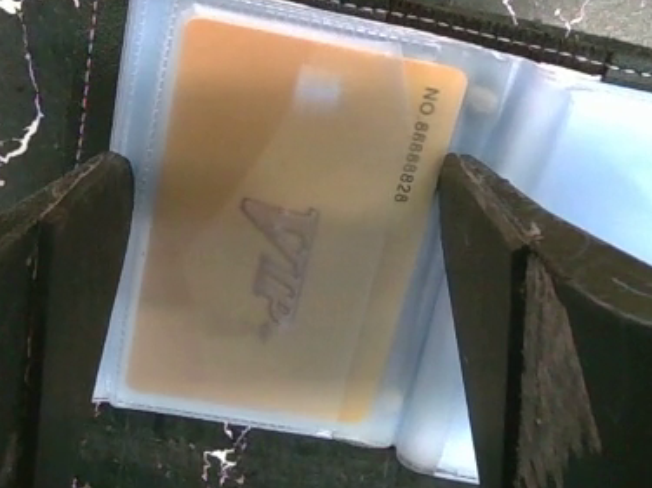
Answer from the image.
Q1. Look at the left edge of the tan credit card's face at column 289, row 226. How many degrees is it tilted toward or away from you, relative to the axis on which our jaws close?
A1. 0 deg

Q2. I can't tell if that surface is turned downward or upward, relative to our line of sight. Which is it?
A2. down

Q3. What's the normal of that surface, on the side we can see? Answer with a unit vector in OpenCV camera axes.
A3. (0.01, 0.50, -0.86)

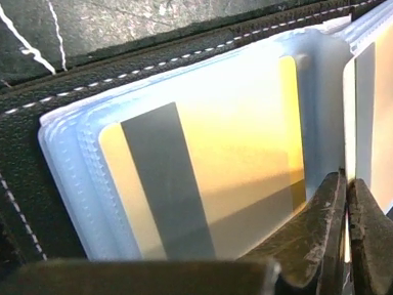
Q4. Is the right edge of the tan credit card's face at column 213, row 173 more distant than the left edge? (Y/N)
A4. Y

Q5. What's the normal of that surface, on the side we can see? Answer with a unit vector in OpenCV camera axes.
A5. (0.52, 0.35, -0.78)

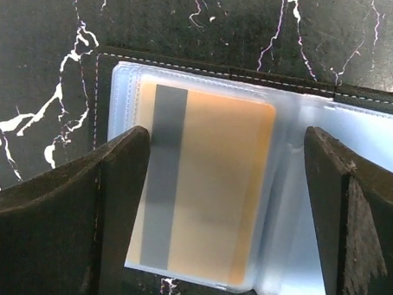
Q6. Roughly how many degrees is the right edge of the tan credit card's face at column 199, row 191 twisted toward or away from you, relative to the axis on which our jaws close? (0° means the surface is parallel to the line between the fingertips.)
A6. 4 deg toward

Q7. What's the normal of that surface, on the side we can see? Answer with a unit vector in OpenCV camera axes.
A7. (-0.17, 0.35, -0.92)

